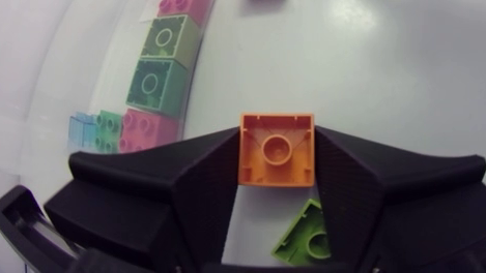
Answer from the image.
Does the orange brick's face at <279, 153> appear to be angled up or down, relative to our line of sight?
Up
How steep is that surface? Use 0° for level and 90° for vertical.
14°
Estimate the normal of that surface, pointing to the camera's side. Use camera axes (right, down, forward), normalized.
[-0.19, -0.22, -0.96]
